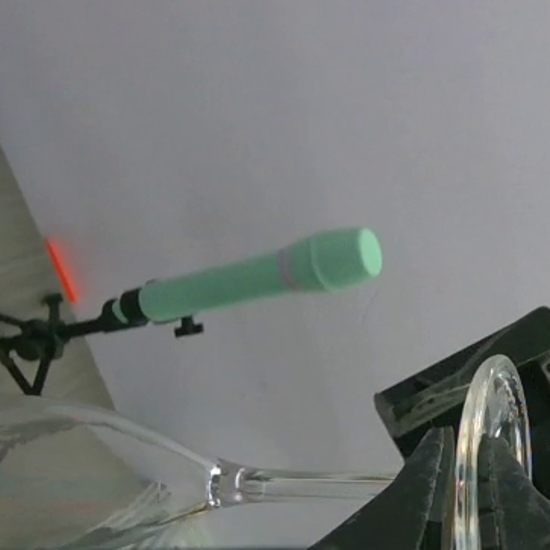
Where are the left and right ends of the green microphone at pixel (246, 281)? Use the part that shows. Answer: (95, 318) and (380, 248)
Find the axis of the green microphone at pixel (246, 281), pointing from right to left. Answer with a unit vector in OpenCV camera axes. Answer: x=-0.79, y=0.21, z=0.57
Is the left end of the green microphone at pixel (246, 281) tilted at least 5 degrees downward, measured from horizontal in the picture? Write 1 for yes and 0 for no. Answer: 1
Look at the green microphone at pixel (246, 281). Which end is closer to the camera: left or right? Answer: right
